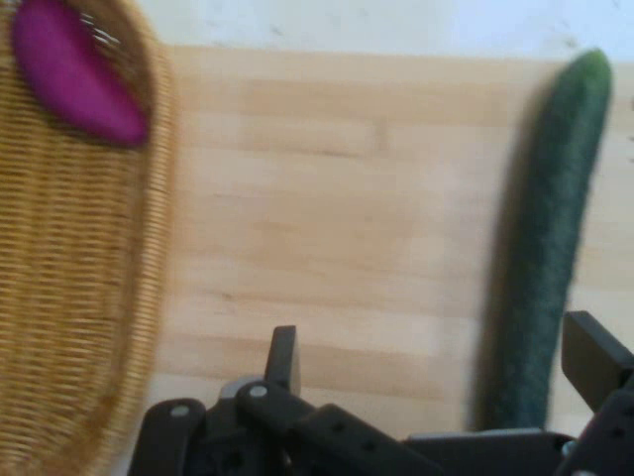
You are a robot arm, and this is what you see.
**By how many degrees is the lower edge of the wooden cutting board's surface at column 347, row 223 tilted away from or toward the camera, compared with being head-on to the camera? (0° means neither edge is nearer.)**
12 degrees toward.

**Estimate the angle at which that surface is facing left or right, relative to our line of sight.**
1 degree left.

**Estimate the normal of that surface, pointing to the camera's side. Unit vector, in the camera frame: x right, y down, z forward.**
x=-0.07, y=-0.18, z=-0.98

